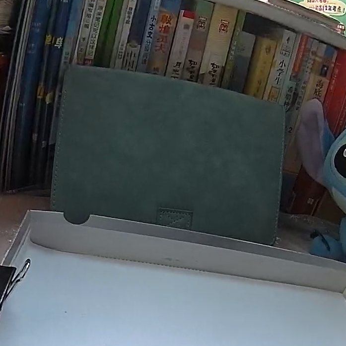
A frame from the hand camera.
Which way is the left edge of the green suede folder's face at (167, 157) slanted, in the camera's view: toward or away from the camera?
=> toward
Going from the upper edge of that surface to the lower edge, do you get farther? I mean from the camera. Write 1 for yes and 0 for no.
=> 0
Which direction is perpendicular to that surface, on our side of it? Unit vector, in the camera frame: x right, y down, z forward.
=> x=0.29, y=-0.11, z=-0.95
